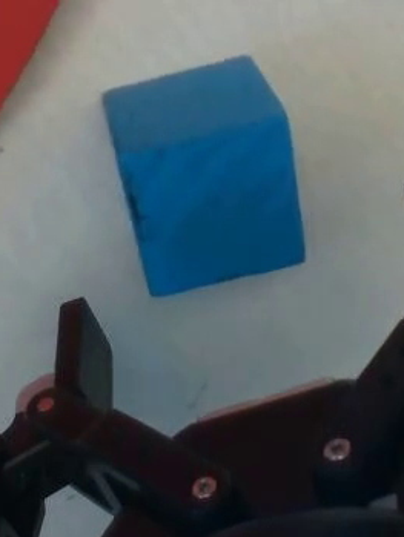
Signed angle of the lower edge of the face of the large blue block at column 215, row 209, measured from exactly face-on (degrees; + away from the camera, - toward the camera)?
26

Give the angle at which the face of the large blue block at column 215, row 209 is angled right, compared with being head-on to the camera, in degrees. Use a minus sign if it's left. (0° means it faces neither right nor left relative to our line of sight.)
12

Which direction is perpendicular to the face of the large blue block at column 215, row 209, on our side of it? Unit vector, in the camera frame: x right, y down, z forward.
[0.17, 0.48, -0.86]

